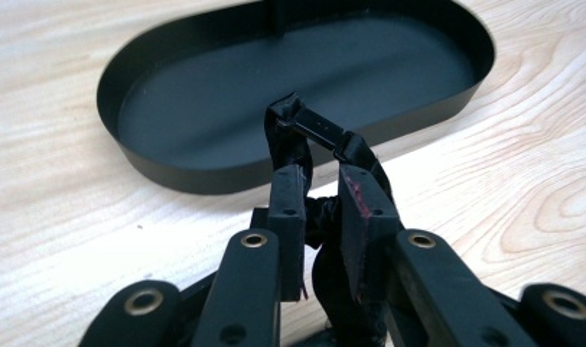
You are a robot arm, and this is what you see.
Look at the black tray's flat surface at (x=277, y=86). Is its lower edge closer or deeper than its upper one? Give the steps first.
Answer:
Normal (right, down, forward): (0.04, -0.53, -0.84)
Result: closer
